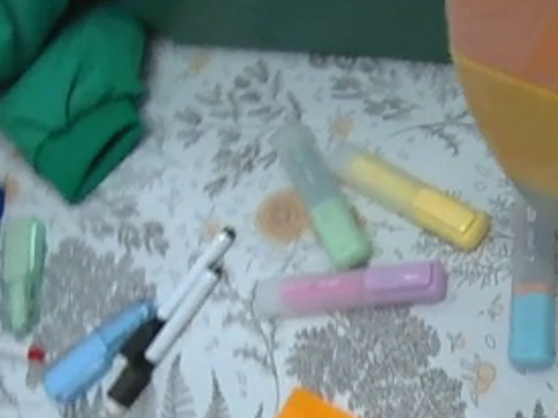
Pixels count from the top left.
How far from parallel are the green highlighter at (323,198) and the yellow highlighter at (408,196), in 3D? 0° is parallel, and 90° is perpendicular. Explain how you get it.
Ends: upper (286,126); lower (358,267)
Axis, lower to upper (right, down, forward): x=-0.30, y=-0.68, z=0.67
Other ends: right (484,238); left (328,152)
Other axis, left to right: x=0.60, y=0.37, z=-0.71
Result: 25°
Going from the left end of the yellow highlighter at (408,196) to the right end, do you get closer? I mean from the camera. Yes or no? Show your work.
Ends: right (484,238); left (328,152)
Axis, left to right (right, down, forward): x=0.60, y=0.37, z=-0.71
Result: yes
